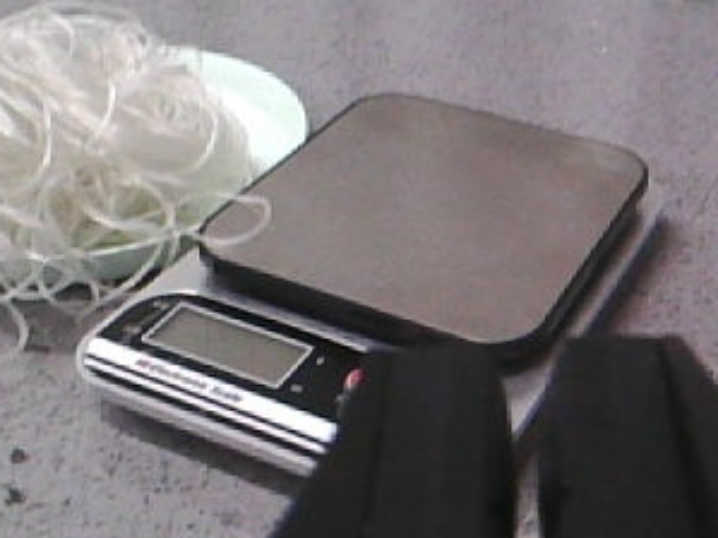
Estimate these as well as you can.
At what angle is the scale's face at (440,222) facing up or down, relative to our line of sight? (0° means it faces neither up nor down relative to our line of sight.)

Up by 56°

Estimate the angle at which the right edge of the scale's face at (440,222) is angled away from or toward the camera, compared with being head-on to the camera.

0°

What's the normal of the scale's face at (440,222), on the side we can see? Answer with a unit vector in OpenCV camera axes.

x=-0.04, y=-0.81, z=-0.59

